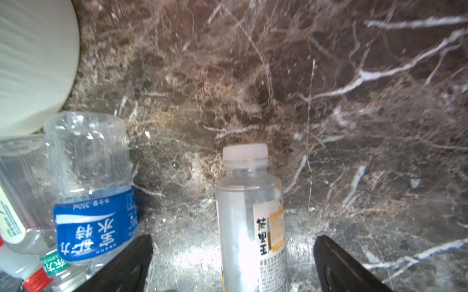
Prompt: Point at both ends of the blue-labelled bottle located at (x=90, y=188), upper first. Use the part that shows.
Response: (x=78, y=111) and (x=102, y=268)

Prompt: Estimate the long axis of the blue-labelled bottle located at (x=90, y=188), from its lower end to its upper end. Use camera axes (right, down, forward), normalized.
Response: (-0.20, -0.98, 0.07)

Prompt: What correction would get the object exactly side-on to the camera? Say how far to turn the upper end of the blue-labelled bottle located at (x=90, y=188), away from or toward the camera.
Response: 0°

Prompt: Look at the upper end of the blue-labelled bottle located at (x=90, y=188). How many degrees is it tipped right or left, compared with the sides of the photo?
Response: 9° left

